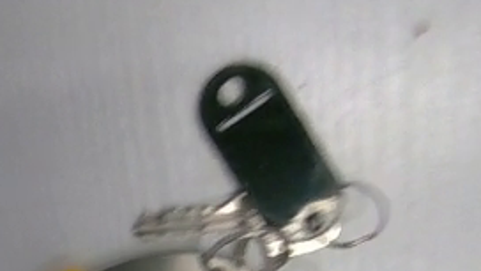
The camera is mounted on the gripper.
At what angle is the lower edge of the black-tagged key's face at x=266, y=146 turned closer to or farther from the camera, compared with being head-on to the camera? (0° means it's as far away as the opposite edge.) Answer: Farther by 6°.
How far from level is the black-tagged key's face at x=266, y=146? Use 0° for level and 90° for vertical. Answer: 3°.
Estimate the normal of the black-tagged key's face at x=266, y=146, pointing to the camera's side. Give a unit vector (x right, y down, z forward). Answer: (0.09, 0.08, -0.99)
